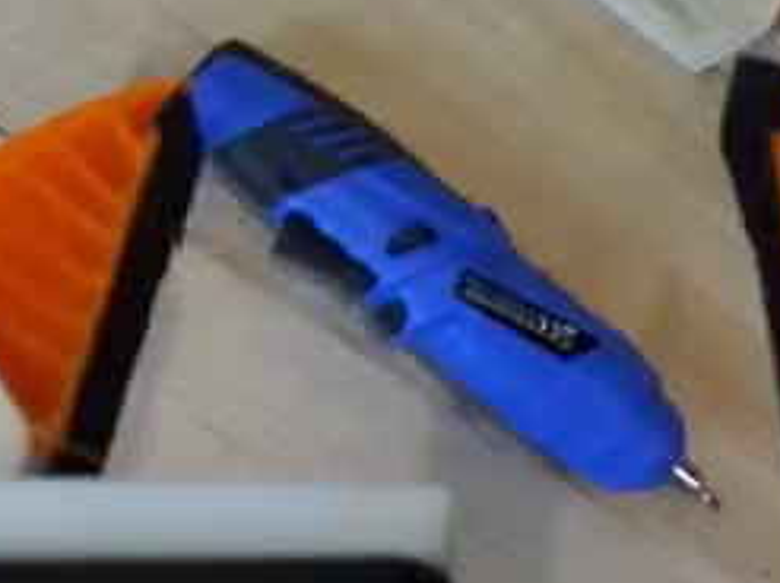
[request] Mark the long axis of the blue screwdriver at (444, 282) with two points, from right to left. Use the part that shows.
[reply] (710, 515) and (197, 67)
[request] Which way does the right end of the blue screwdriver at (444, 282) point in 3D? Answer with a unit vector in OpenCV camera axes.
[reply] (0.76, 0.65, 0.08)
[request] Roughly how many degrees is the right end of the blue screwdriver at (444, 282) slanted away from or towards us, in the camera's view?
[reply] away by 7°
